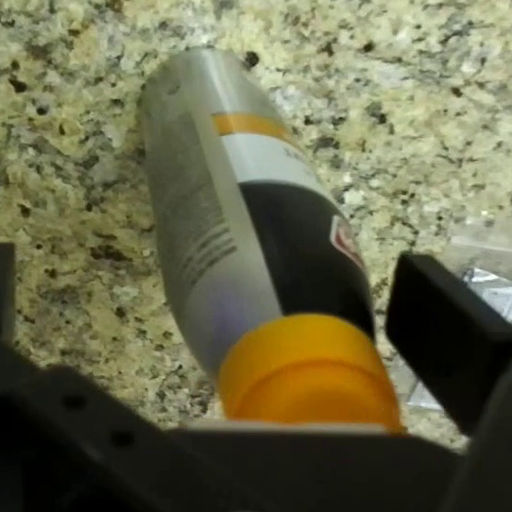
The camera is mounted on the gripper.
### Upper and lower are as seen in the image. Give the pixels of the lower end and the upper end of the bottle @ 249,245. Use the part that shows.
328,453 and 176,55

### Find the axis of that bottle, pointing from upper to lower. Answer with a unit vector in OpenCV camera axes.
x=0.23, y=0.62, z=-0.75

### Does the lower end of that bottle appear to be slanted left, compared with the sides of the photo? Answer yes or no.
No

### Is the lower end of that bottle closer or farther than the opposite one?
Closer

